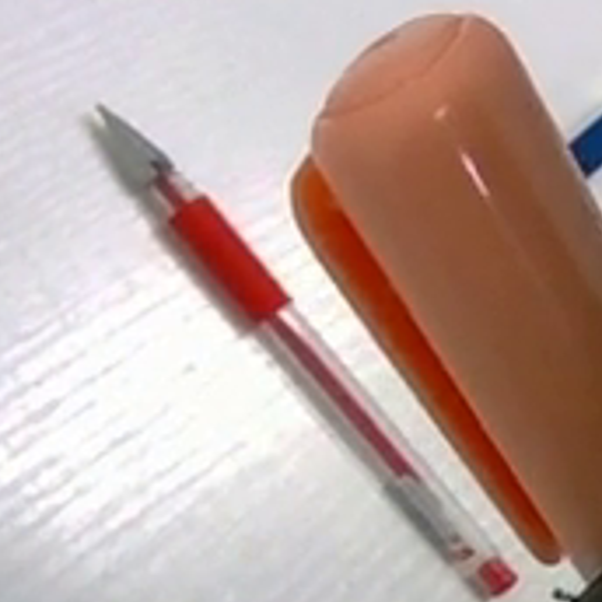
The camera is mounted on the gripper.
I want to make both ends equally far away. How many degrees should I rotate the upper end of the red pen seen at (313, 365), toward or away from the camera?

turn it away from the camera by 5°

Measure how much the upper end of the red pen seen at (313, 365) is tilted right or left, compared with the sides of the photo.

left by 39°

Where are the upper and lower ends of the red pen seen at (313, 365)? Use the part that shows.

(101, 105) and (500, 595)

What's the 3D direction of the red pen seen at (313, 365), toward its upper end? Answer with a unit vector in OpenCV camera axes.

(-0.60, -0.80, -0.04)

